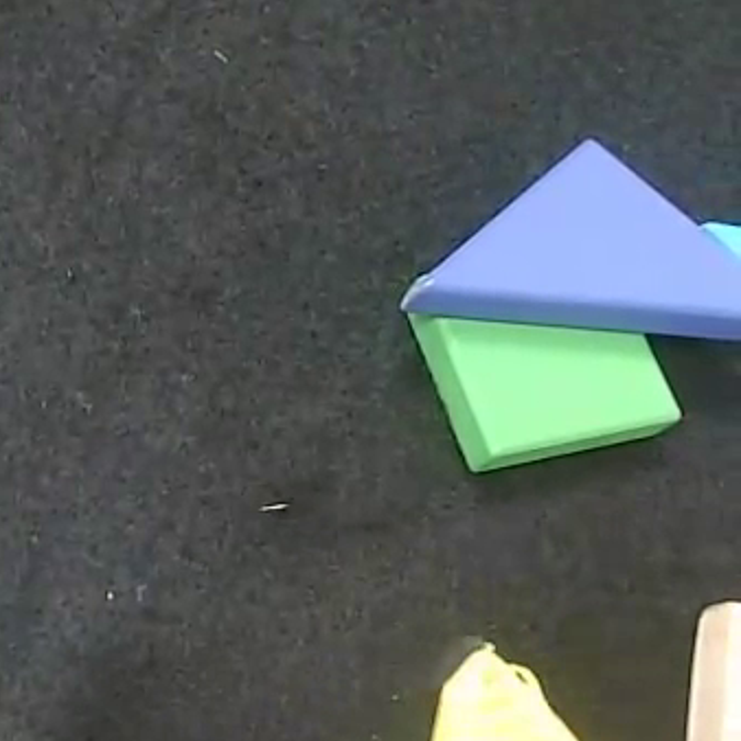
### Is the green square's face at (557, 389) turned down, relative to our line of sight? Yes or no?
no

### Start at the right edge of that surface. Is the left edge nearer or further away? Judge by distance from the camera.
nearer

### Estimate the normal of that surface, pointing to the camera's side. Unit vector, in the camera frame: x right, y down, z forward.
(0.33, -0.39, -0.86)

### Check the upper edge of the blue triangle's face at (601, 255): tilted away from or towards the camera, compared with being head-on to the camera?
away

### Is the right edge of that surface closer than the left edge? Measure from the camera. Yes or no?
no

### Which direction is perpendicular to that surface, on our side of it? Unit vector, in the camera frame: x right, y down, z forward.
(0.34, -0.40, -0.85)

